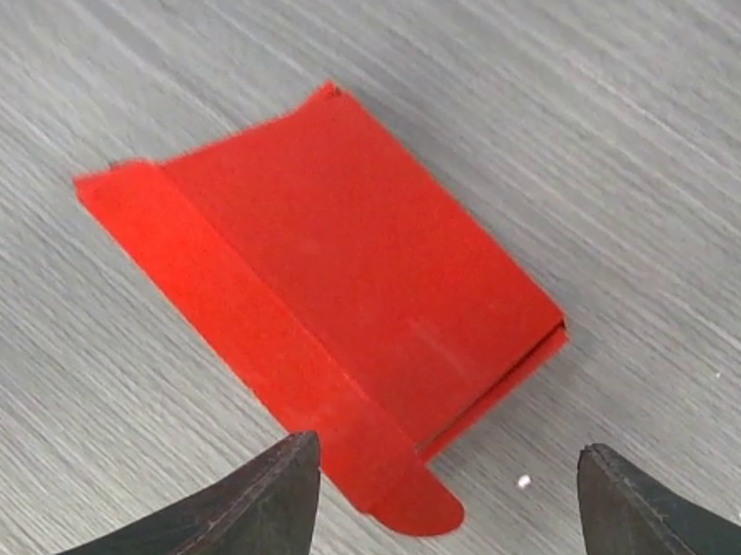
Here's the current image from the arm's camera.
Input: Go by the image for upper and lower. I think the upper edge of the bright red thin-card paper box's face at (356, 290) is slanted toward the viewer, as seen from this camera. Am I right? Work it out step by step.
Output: Normal (right, down, forward): [0.28, -0.57, -0.77]
Result: no
